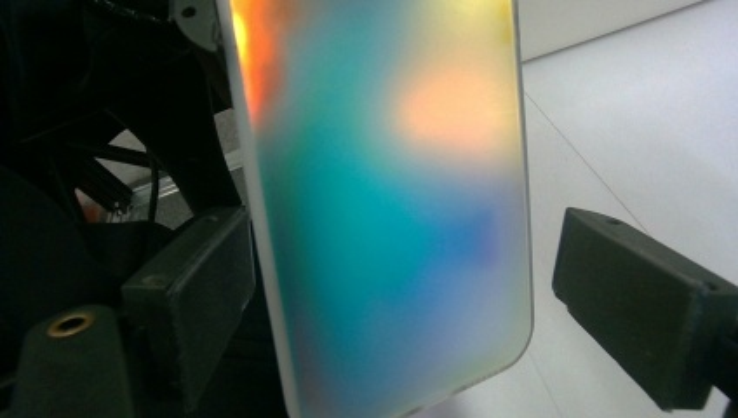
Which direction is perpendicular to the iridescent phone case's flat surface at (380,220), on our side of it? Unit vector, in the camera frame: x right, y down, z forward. [0.27, 0.10, -0.96]
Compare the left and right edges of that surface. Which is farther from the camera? right
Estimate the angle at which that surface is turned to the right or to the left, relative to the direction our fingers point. 16 deg right
